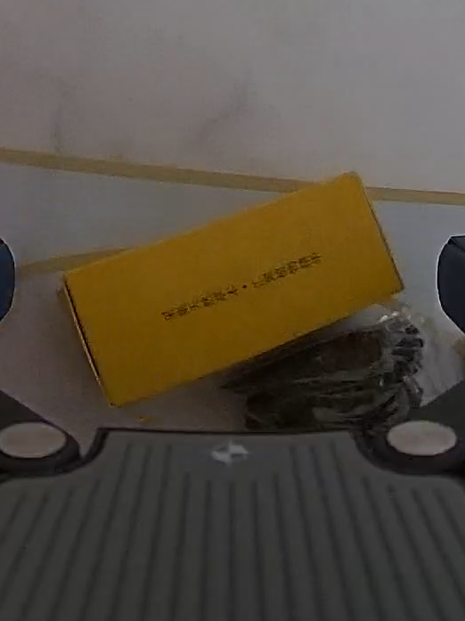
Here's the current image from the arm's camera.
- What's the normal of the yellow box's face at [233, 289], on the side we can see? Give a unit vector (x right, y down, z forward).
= (0.14, 0.02, -0.99)
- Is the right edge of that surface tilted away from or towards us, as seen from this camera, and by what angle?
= 8 degrees away from us
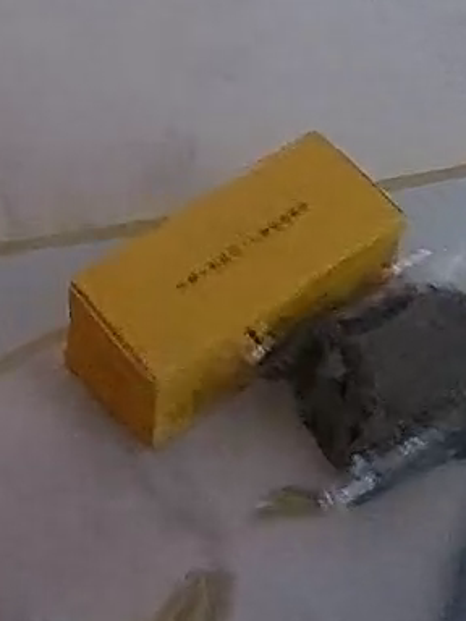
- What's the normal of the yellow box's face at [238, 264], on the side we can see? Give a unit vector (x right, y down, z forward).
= (0.09, -0.48, -0.87)
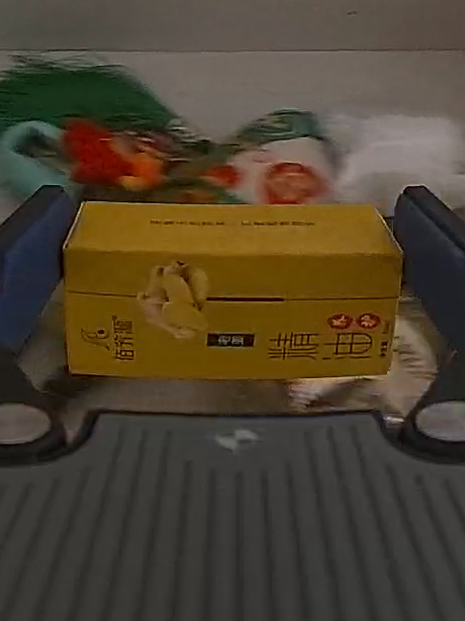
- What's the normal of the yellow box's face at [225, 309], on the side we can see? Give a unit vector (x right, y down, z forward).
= (0.08, 0.47, -0.88)
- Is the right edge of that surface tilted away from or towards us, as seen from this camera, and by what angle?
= 4 degrees away from us
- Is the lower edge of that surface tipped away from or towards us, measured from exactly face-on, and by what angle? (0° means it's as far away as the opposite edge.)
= 28 degrees away from us
